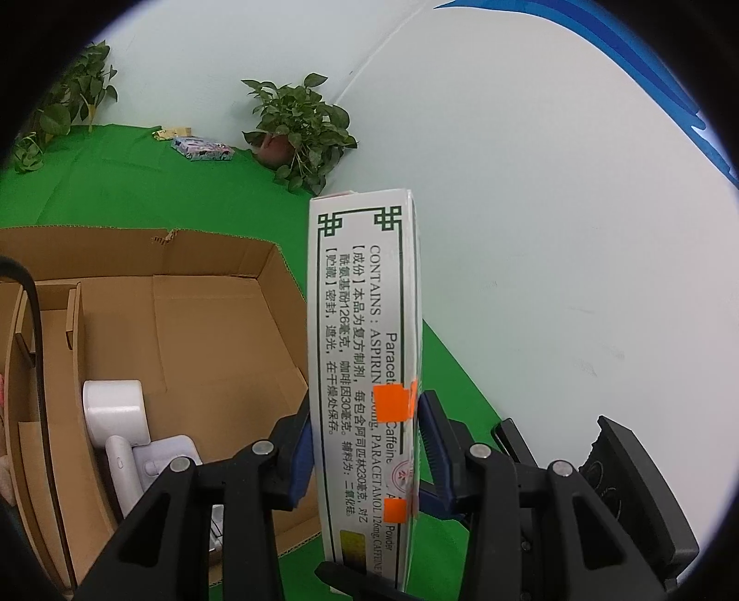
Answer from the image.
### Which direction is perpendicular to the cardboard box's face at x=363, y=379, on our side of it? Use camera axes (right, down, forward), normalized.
x=-0.25, y=-0.07, z=-0.97

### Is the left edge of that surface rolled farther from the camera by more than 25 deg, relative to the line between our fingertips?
No.

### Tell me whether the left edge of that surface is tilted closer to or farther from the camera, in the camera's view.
Farther.

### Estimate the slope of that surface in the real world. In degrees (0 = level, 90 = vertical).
70 deg.

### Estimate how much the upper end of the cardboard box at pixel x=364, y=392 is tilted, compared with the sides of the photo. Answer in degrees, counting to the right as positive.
-1

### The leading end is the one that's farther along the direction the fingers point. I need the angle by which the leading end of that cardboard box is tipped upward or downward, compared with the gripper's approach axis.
Up by 74 deg.

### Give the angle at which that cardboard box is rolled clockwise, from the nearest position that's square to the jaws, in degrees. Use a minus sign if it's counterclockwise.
-1

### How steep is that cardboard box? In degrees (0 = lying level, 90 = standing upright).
40 deg.

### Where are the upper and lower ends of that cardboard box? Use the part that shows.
x=361, y=189 and x=370, y=591

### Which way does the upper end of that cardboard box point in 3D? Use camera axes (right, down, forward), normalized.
x=-0.02, y=-1.00, z=0.08

